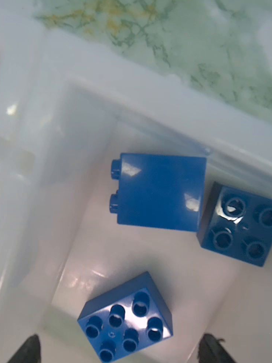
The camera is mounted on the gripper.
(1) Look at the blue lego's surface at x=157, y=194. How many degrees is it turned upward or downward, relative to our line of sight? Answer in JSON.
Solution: {"direction": "down", "degrees": 8}
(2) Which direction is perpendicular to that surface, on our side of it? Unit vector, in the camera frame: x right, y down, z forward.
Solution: (-0.08, 0.09, -0.99)
